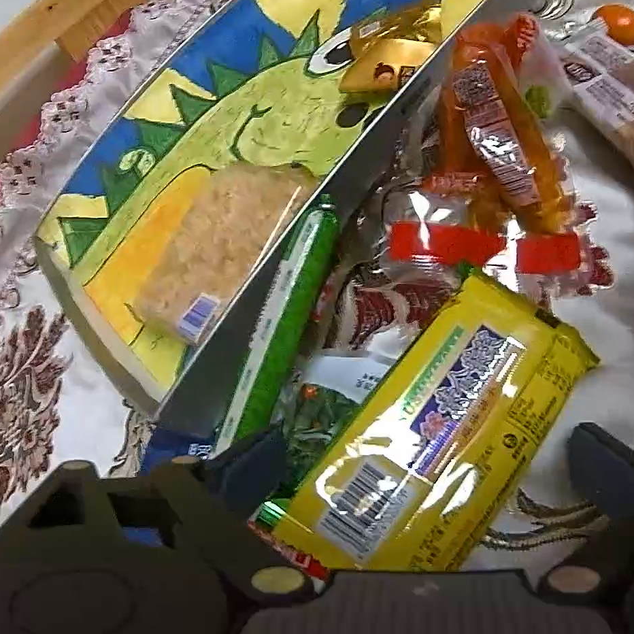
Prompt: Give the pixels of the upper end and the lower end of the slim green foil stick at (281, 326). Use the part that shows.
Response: (335, 198) and (234, 456)

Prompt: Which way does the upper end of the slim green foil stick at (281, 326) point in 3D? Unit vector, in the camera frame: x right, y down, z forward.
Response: (0.37, -0.93, 0.07)

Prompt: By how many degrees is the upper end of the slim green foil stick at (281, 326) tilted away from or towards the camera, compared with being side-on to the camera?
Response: 1° away from the camera.

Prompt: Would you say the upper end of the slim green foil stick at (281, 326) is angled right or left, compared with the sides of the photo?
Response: Right.

